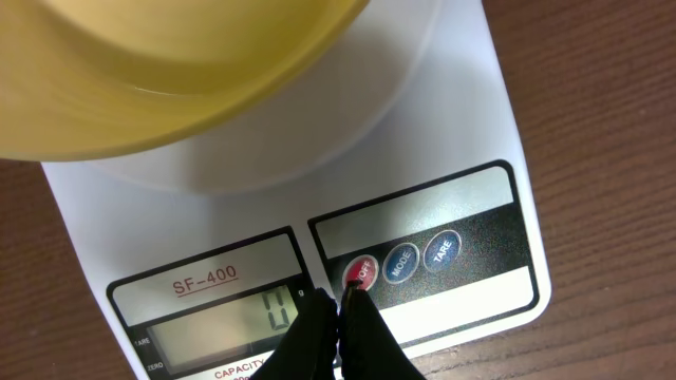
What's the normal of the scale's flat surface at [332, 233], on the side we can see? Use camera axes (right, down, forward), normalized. [0.01, 0.18, -0.98]
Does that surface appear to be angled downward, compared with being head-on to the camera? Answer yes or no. yes
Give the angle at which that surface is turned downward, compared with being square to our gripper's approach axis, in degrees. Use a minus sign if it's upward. -16
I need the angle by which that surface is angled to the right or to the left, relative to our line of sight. 0 degrees
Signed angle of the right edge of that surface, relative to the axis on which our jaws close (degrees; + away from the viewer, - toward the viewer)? 1
